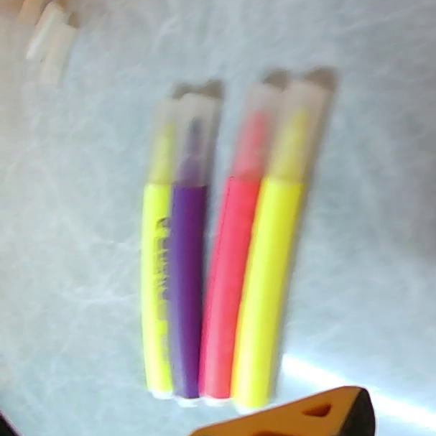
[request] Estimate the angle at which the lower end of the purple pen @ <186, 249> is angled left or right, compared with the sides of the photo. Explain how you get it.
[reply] Ends: lower <190, 403>; upper <202, 95>
Result: 2° left
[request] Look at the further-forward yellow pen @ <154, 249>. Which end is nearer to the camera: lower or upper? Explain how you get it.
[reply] Ends: lower <158, 397>; upper <172, 100>
Axis, upper to lower (right, down, forward): (-0.11, 0.99, 0.08)
Result: upper
